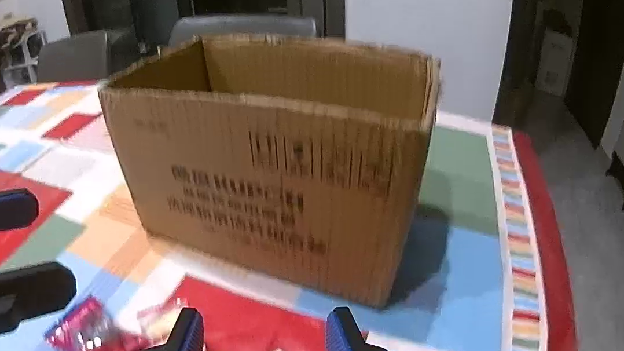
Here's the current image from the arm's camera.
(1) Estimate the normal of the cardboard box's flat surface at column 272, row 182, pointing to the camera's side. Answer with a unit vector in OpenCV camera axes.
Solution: x=-0.36, y=0.55, z=-0.76
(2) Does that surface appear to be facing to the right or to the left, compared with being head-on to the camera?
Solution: left
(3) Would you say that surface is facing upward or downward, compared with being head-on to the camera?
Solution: down
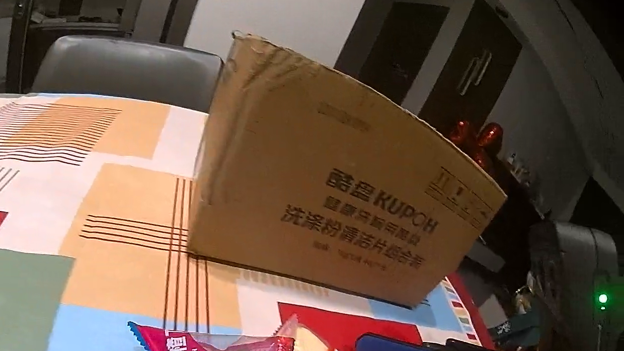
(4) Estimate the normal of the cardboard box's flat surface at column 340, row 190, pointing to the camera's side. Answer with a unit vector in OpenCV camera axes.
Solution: x=0.24, y=0.46, z=-0.86
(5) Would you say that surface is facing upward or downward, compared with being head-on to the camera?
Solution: down
